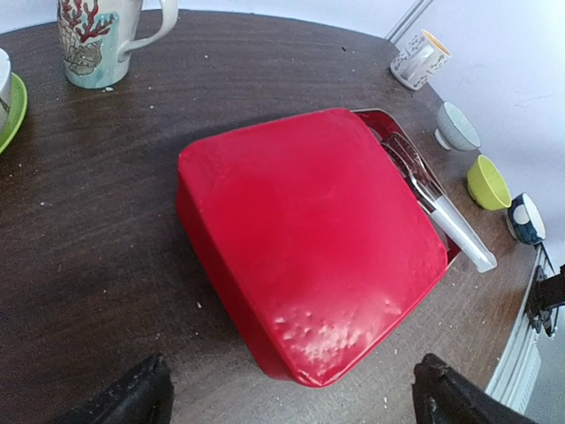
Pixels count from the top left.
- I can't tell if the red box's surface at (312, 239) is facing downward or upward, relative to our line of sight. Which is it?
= Upward.
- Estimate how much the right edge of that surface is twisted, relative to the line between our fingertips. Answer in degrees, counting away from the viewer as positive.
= 23
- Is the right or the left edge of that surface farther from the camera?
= The right edge.
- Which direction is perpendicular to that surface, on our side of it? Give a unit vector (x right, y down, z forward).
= [0.36, -0.40, -0.84]
